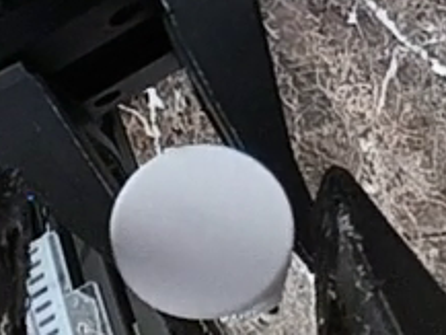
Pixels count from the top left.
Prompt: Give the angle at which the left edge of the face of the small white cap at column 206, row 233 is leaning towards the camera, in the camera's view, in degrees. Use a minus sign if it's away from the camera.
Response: -5

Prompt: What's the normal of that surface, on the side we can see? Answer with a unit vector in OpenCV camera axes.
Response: x=-0.07, y=-0.04, z=-1.00

